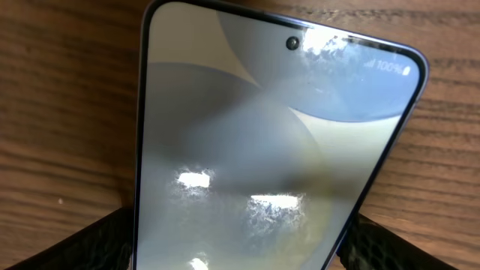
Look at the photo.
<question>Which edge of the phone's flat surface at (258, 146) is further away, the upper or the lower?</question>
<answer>lower</answer>
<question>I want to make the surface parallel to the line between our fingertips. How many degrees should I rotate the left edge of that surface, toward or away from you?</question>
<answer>0 degrees</answer>
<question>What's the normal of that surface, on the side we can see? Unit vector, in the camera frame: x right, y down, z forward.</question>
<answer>[-0.01, 0.41, -0.91]</answer>
